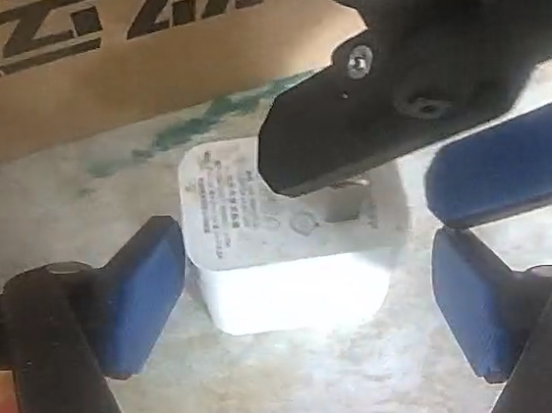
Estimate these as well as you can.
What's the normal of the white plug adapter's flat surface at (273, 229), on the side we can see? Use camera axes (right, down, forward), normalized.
x=-0.09, y=-0.34, z=-0.94
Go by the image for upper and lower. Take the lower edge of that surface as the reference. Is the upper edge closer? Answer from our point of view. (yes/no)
No
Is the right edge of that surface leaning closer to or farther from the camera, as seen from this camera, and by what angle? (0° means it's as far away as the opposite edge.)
5° closer to the camera
